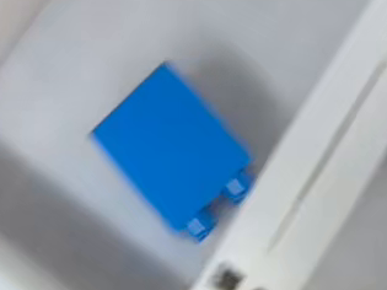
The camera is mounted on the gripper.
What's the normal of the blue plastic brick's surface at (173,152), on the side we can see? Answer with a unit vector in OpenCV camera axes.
(-0.07, -0.16, -0.99)
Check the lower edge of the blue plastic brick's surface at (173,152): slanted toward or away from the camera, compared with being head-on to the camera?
Toward the camera
